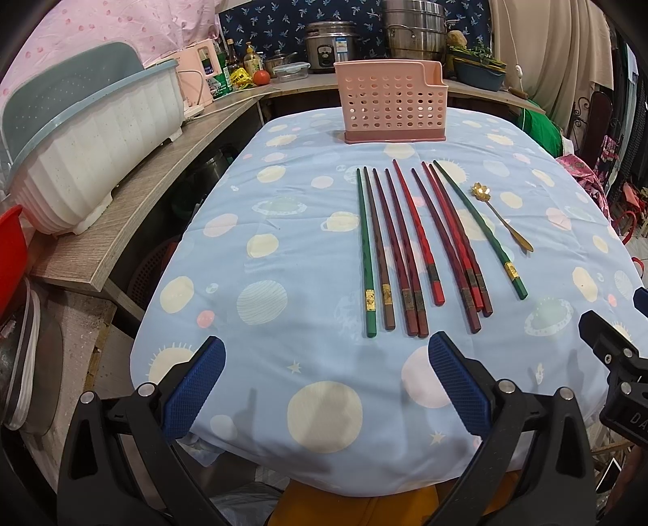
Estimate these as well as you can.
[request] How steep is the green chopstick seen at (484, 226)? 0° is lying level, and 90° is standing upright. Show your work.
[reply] Ends: lower (524, 298); upper (433, 160)
Axis, upper to lower (right, down, forward): x=0.06, y=0.76, z=-0.65
Up: x=-0.15, y=-0.63, z=-0.77
Result: 1 degree
